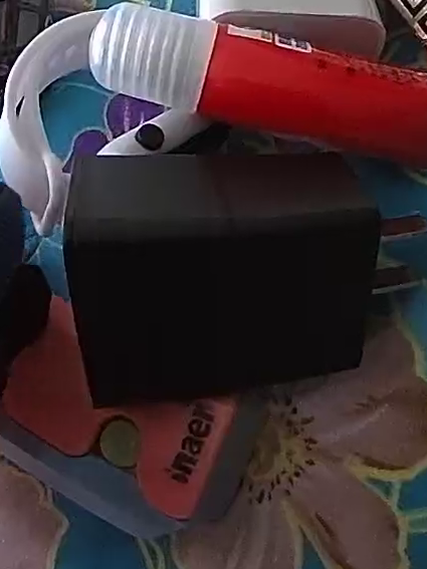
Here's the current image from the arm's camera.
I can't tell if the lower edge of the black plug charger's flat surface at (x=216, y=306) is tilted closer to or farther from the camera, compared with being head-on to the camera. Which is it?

Farther.

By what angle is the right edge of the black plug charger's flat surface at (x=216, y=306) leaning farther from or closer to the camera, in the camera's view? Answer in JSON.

{"direction": "farther", "degrees": 12}

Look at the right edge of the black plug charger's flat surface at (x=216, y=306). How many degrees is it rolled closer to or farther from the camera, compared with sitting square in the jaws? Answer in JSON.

{"direction": "farther", "degrees": 11}

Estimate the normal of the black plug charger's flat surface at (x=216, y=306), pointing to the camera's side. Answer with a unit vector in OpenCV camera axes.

(0.16, 0.58, -0.80)

